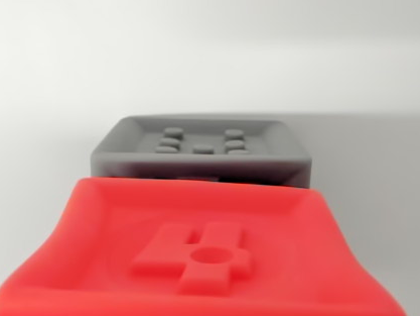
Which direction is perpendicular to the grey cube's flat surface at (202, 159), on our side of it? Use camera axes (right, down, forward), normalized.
[0.06, -0.97, -0.24]
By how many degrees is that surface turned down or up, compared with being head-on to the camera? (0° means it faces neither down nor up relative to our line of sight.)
76 deg up
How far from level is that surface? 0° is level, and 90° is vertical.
90 deg
